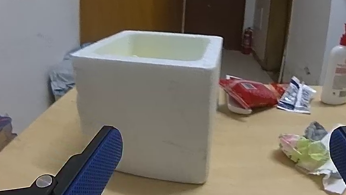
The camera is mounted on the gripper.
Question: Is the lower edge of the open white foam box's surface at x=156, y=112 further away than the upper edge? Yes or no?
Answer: yes

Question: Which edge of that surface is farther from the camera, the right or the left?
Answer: left

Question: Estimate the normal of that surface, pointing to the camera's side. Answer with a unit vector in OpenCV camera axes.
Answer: (-0.22, 0.40, -0.89)

